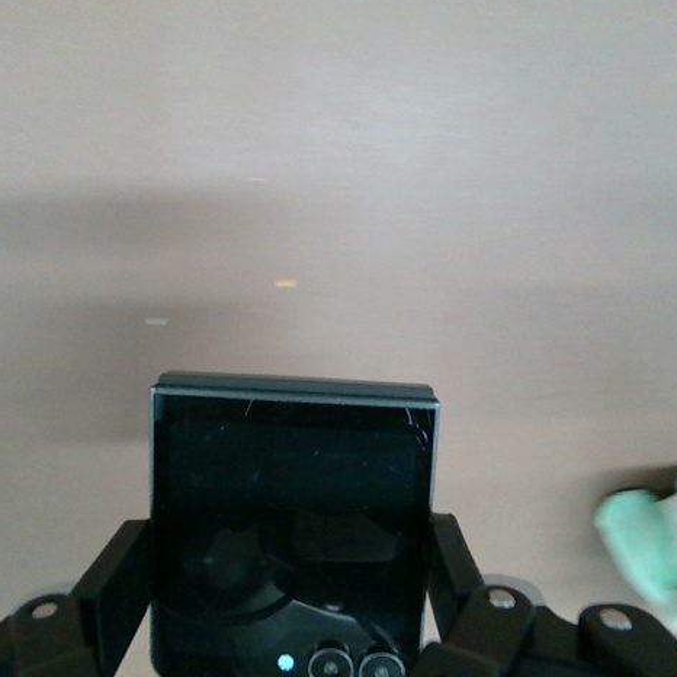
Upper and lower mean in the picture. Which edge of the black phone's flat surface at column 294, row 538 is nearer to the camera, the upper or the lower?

upper

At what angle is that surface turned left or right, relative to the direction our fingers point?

left by 2°

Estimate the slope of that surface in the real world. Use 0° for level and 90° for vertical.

11°

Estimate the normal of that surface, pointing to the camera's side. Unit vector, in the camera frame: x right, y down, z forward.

[-0.01, 0.12, -0.99]

